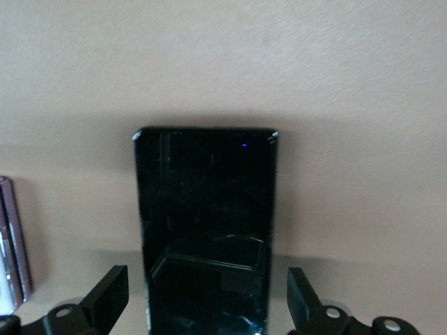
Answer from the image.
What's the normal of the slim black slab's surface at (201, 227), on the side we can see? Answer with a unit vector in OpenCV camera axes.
x=-0.10, y=0.25, z=-0.96
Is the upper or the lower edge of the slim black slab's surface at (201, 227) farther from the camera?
The lower edge
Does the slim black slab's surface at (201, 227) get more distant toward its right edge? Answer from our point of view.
No
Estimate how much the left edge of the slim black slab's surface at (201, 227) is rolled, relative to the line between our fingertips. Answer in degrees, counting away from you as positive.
6
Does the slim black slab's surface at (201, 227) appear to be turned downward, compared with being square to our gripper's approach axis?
Yes
